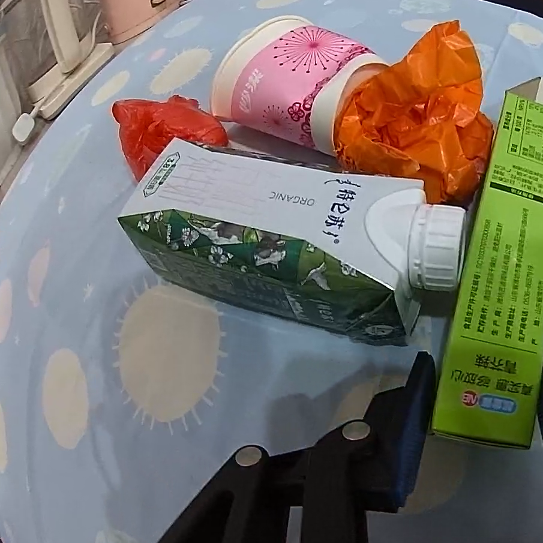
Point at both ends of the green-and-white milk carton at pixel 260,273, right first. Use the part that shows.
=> 410,321 and 119,216
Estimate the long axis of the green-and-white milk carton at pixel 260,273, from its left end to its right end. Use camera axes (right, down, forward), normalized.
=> (0.90, 0.29, -0.34)
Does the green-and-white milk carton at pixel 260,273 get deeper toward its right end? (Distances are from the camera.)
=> no
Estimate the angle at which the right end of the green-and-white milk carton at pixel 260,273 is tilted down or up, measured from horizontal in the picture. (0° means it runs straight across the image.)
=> 20° down
